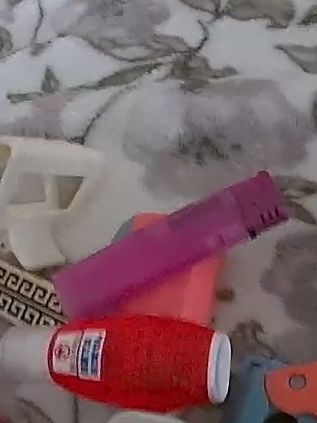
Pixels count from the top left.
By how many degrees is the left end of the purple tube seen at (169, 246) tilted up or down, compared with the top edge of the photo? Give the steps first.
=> Ends: left (59, 304); right (281, 193)
Result: 27 deg down
